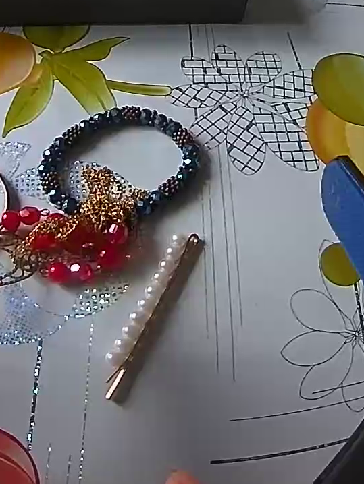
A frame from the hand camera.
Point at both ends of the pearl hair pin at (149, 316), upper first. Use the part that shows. (191, 231) and (104, 398)
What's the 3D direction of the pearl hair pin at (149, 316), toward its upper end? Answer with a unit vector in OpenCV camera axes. (0.38, -0.84, 0.38)
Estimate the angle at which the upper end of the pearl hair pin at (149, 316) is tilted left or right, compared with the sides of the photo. 28 degrees right
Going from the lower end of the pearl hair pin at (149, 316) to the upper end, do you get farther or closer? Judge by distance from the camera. Farther
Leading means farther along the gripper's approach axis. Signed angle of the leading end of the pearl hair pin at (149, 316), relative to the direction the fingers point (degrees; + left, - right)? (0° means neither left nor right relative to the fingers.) -27
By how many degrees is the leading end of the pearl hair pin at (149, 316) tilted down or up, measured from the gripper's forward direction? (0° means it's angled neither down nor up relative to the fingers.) 26 degrees up
